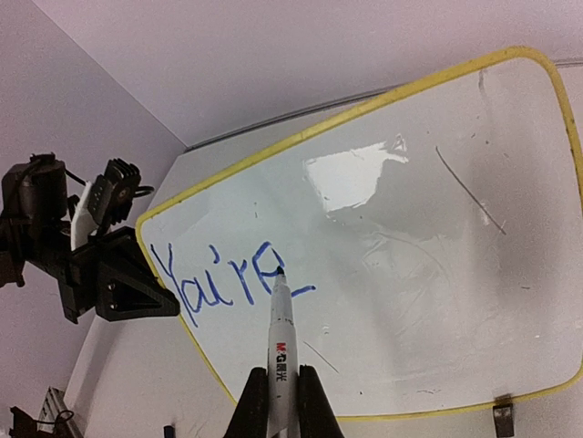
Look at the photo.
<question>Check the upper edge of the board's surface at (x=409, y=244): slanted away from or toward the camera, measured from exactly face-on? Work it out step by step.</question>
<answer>Normal (right, down, forward): x=-0.36, y=0.31, z=-0.88
Result: Toward the camera</answer>
